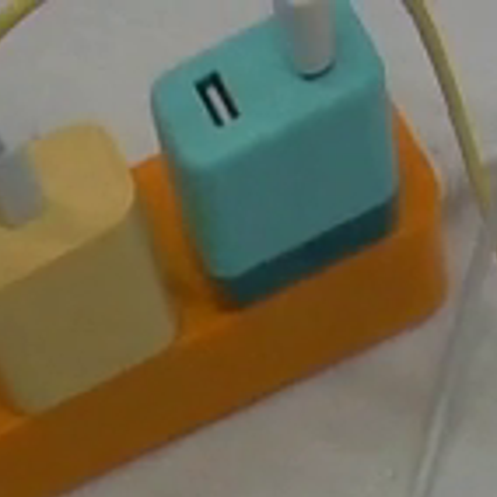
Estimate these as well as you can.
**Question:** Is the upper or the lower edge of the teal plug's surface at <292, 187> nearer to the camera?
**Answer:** upper

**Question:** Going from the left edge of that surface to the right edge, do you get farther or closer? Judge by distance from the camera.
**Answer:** farther

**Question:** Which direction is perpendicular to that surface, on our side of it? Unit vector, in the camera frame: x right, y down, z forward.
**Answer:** [0.34, 0.66, -0.67]

